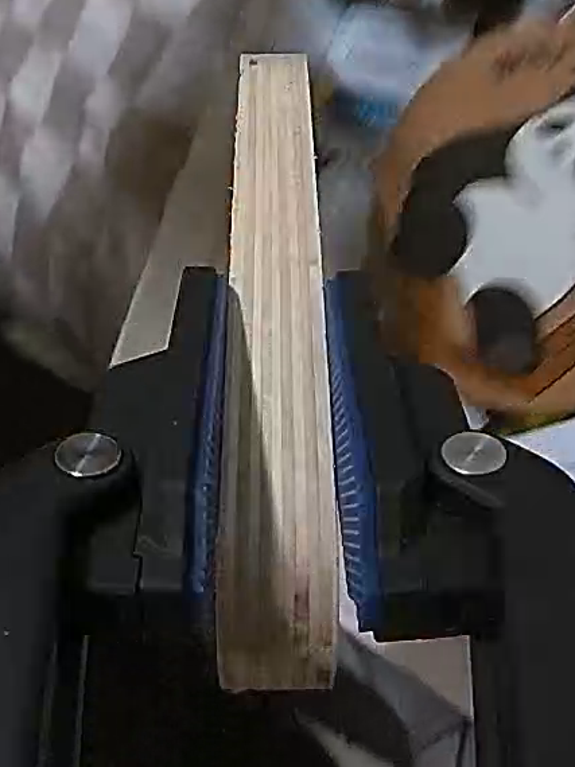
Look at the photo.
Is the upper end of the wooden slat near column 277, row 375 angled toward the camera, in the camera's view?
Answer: no
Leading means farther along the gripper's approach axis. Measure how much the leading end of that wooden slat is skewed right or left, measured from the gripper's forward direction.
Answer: 0 degrees
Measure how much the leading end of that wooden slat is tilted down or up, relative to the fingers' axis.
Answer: up by 30 degrees
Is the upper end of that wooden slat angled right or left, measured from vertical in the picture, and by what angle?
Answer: 0 degrees
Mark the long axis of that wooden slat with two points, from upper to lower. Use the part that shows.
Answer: column 276, row 55 and column 278, row 690
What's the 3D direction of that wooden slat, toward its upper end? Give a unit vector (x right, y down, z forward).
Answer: [-0.01, -0.91, 0.41]
